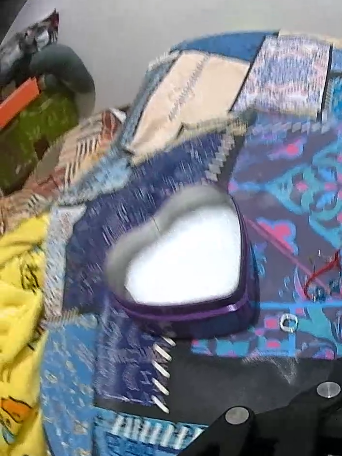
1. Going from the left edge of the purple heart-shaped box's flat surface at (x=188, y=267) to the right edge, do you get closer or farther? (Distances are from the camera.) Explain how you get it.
Normal (right, down, forward): x=-0.41, y=-0.68, z=-0.61
Result: closer
